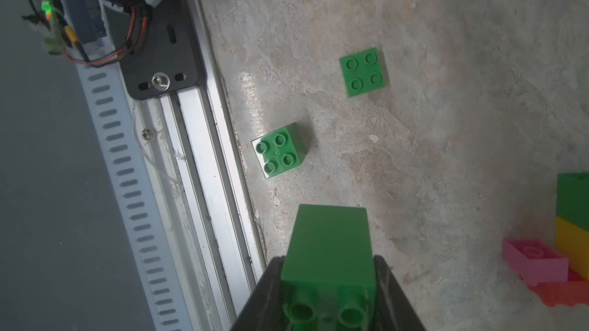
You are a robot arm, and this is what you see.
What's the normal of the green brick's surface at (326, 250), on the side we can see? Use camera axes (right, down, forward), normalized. (-0.05, -0.90, -0.44)
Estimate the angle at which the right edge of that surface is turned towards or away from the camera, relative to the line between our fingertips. 0°
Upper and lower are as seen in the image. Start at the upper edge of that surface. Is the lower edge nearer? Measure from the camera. yes
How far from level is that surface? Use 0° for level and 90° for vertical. 77°
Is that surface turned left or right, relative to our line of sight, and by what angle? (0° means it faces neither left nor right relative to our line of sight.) 0°
